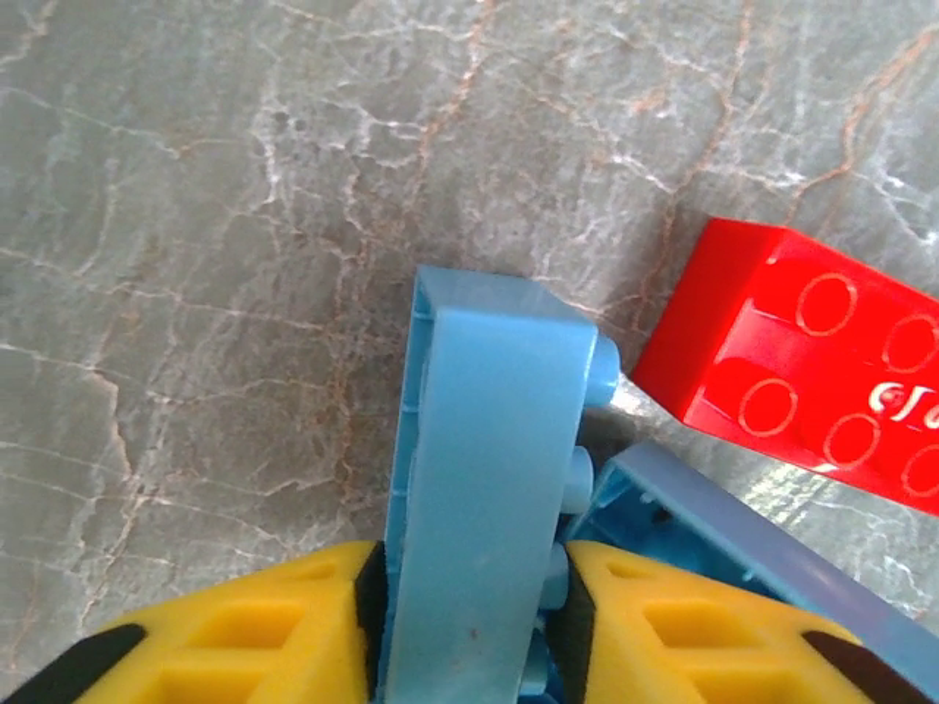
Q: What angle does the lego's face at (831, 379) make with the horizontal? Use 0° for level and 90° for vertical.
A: 1°
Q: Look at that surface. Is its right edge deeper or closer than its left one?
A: deeper
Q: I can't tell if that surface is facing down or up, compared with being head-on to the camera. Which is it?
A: down
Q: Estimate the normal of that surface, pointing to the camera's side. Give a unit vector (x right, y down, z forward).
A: (0.13, 0.31, -0.94)
